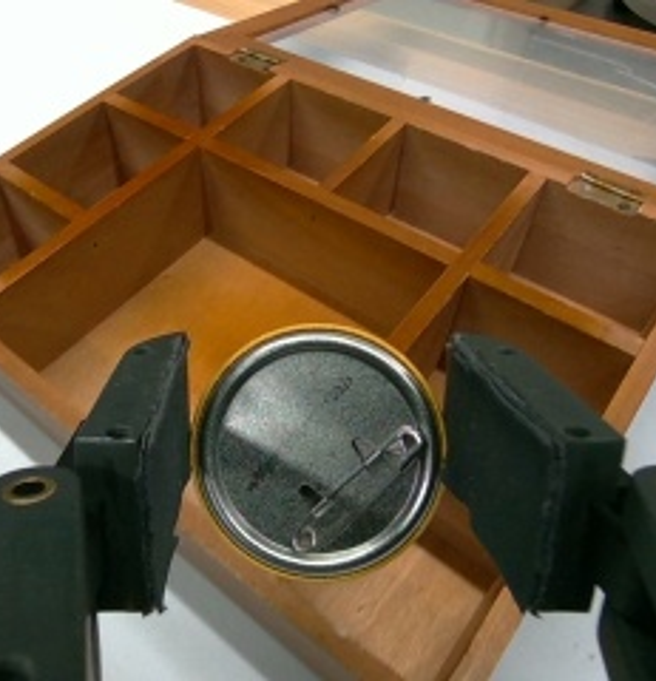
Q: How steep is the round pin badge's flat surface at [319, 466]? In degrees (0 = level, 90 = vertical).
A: 23 degrees
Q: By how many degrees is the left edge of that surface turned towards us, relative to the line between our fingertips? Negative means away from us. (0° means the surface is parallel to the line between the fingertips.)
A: -6
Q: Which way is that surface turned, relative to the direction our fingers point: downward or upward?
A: up
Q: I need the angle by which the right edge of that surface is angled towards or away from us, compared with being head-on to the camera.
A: 0 degrees
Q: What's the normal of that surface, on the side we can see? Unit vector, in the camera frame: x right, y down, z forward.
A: [0.01, -0.25, -0.97]
